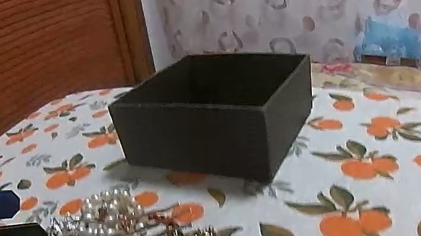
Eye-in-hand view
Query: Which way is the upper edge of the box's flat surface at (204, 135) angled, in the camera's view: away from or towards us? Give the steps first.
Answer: Normal (right, down, forward): (-0.43, 0.45, -0.78)
Result: Towards.
